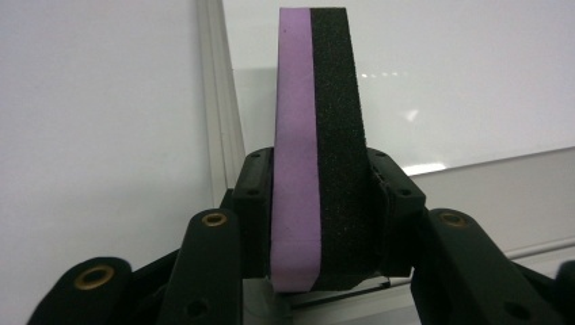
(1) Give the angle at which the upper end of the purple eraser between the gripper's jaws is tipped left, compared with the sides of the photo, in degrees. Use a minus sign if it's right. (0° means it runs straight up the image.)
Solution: 1
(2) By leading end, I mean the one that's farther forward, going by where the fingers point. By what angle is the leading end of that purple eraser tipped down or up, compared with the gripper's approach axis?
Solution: up by 48 degrees
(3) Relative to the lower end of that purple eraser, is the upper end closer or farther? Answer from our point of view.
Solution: farther
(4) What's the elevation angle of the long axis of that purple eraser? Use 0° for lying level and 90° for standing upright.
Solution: 4 degrees
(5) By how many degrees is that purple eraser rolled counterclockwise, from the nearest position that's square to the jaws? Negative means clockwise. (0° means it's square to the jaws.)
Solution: 1
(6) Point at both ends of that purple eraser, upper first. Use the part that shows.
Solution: (291, 8) and (298, 291)
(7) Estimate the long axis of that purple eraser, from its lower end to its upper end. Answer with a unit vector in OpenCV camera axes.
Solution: x=-0.01, y=-0.91, z=0.41
